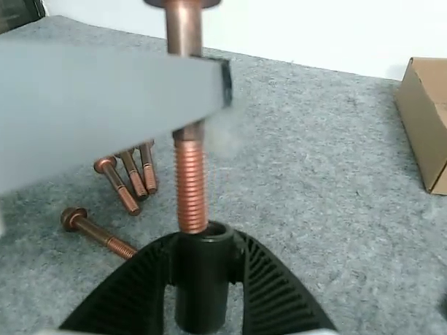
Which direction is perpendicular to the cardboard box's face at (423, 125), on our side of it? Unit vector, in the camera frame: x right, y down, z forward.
(-0.98, -0.10, 0.16)
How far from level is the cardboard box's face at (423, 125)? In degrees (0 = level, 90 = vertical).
90°.
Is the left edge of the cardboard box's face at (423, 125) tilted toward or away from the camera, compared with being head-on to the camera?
Away.
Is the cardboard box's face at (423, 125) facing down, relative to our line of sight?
No.
